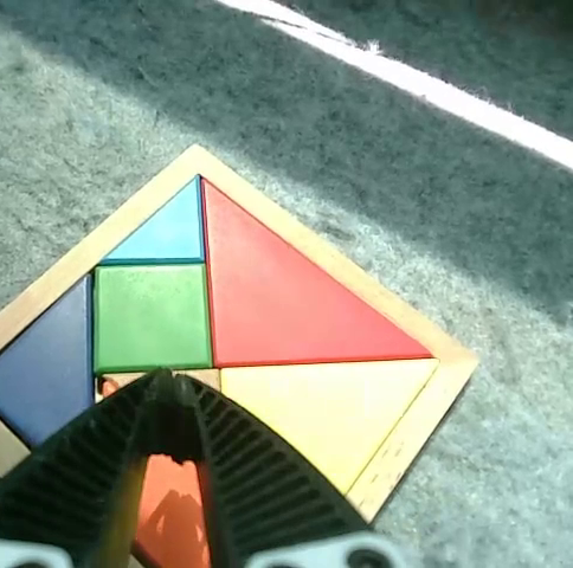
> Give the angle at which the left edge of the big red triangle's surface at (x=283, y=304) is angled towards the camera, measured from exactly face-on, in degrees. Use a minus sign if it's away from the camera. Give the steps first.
Normal (right, down, forward): (0.21, -0.41, -0.89)
Result: 13
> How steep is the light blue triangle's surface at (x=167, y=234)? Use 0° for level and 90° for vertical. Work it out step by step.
Normal (right, down, forward): (0.18, -0.42, -0.89)
Up: (0.20, -0.40, -0.89)
Result: 2 degrees.
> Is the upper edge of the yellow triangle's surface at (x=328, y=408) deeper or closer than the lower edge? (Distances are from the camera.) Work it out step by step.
Normal (right, down, forward): (0.20, -0.39, -0.90)
Result: Deeper.
